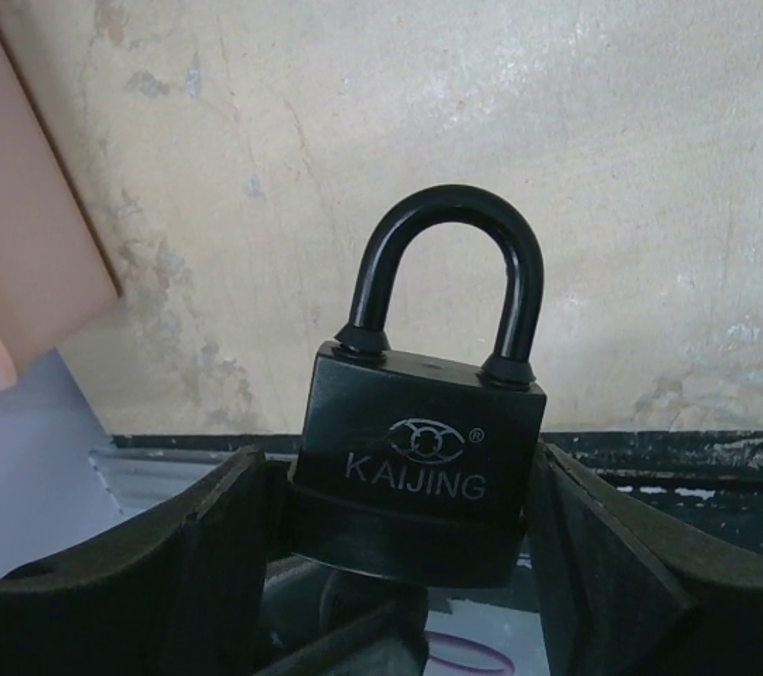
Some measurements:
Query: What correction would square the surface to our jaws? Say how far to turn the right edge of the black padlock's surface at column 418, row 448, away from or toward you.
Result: Turn it toward me by 1°.
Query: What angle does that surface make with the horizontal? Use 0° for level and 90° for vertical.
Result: 40°.
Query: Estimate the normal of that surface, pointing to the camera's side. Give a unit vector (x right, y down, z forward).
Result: [-0.02, 0.06, -1.00]
